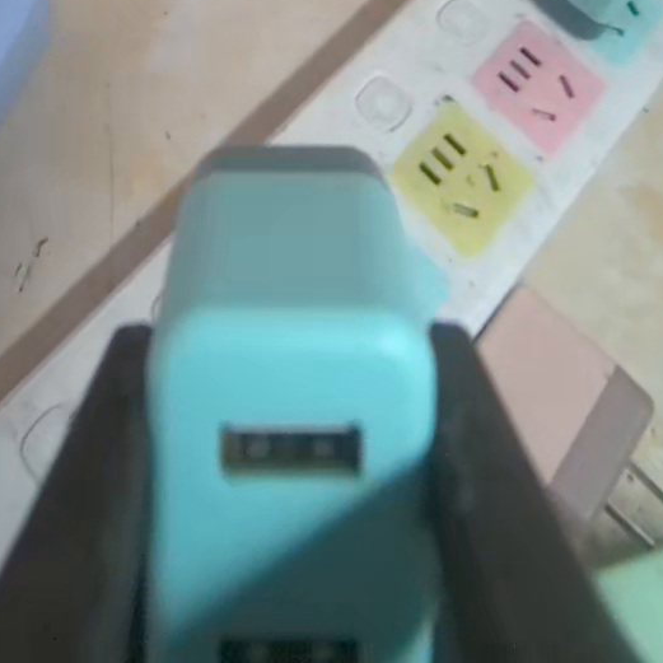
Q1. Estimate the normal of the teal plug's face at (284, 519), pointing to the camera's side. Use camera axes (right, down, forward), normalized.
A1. (0.04, 0.43, -0.90)

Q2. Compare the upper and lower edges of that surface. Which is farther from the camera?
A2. The lower edge.

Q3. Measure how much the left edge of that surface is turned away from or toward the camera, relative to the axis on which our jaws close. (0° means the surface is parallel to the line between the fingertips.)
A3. Away from the camera by 1°.

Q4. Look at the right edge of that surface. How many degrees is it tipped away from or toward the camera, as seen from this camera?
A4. 0°.

